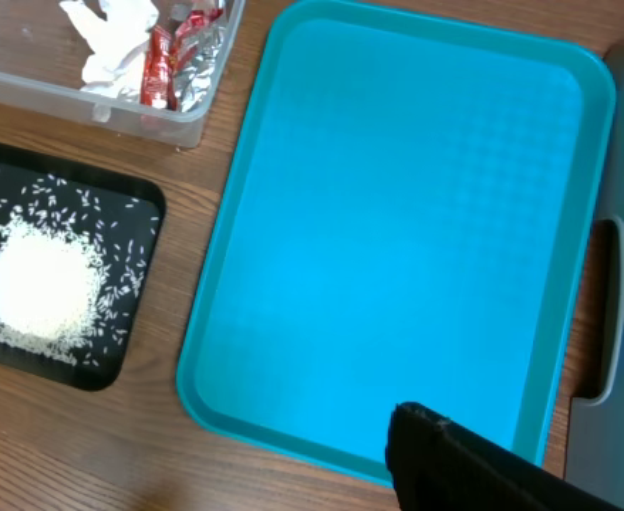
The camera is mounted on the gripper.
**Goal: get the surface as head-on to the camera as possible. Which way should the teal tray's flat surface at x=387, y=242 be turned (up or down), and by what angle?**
turn it 8° down

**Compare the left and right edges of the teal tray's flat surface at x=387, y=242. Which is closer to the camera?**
left

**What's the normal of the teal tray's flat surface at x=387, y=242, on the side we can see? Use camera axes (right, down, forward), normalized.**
[0.20, -0.11, -0.97]

